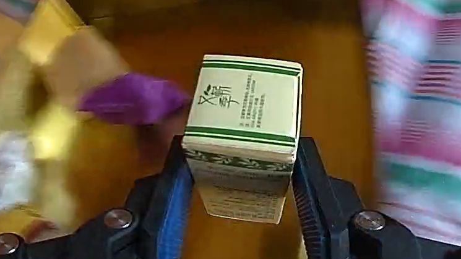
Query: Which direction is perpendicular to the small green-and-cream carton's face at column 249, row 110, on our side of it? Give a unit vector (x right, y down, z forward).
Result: (-0.06, -0.42, -0.91)
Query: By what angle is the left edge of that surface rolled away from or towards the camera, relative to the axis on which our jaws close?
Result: away by 2°
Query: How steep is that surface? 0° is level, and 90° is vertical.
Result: 14°
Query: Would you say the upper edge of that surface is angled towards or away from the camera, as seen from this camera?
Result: away
